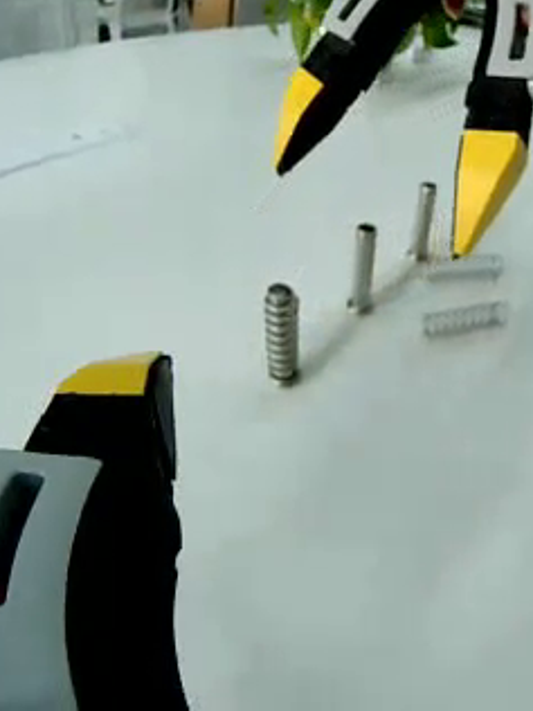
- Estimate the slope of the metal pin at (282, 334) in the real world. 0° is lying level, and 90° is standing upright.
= 89°
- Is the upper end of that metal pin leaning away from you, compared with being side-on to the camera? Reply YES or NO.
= NO
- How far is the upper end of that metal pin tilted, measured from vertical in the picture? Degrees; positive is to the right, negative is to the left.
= -1
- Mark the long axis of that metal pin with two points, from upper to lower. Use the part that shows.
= (282, 284) and (284, 383)
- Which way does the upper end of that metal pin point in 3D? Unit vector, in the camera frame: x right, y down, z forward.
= [-0.03, -0.68, -0.73]
